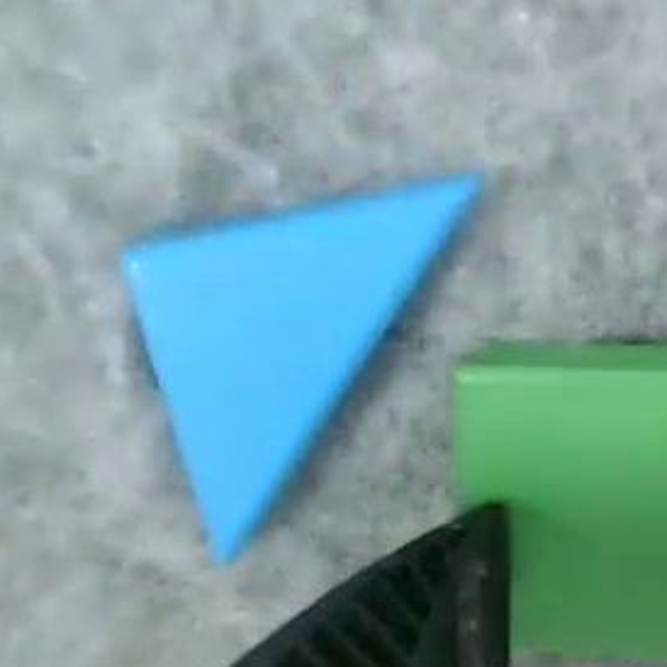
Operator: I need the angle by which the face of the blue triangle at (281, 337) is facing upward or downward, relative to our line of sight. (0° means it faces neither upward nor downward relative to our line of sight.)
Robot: down by 17°
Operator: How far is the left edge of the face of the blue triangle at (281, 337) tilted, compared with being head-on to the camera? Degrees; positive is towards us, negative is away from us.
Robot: -7
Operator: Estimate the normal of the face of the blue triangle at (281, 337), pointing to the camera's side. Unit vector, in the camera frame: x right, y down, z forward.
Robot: (-0.07, 0.28, -0.96)
